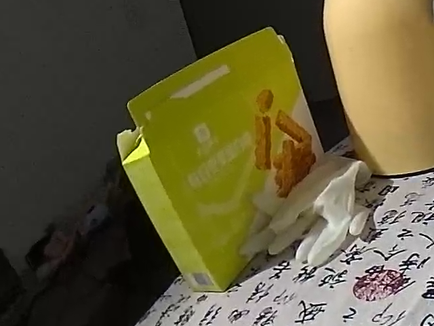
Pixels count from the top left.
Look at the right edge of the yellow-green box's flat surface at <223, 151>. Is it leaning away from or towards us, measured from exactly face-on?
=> away
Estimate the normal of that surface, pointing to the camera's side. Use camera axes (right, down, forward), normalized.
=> [0.63, -0.16, -0.76]
